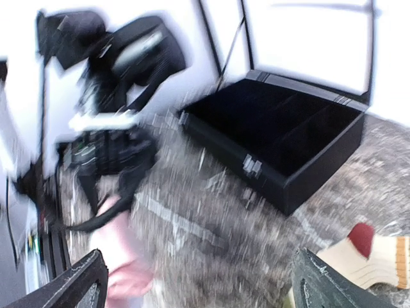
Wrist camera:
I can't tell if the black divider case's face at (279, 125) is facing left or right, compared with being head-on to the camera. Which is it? left
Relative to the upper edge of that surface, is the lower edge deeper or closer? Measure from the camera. closer
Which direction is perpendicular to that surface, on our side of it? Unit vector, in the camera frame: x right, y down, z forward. (-0.30, -0.74, -0.60)
